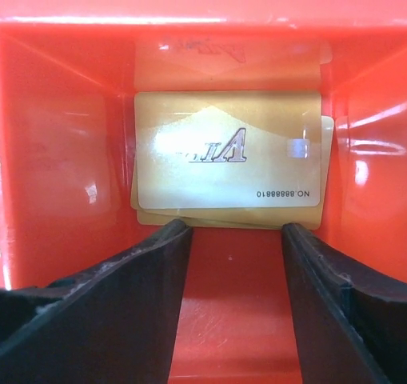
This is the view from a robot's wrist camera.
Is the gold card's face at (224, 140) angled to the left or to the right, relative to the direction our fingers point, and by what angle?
0°
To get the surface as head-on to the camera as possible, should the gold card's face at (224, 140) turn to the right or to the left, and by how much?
turn it 3° right
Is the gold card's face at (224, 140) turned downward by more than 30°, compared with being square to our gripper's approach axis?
nope
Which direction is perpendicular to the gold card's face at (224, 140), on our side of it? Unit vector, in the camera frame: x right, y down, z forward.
(-0.11, 0.11, -0.99)
